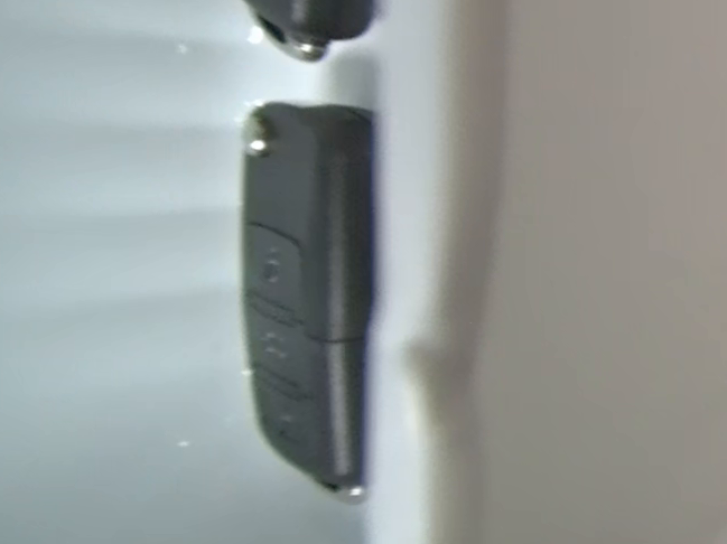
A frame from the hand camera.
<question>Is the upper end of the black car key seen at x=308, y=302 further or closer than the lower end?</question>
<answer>Closer.</answer>
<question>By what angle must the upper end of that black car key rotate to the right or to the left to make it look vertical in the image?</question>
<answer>Turn it right by 2°.</answer>
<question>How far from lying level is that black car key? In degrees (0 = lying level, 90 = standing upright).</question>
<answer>1°.</answer>
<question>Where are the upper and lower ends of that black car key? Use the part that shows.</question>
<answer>x=300, y=104 and x=316, y=503</answer>
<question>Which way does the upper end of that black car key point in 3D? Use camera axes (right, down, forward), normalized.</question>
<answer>(-0.04, -0.98, -0.20)</answer>
